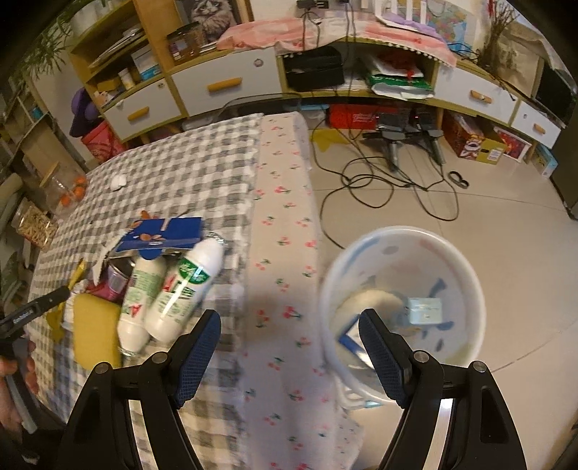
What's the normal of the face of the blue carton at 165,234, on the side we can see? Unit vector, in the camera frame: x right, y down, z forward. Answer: x=0.12, y=-0.85, z=-0.51
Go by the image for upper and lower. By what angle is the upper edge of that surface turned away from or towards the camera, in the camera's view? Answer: 60° away.
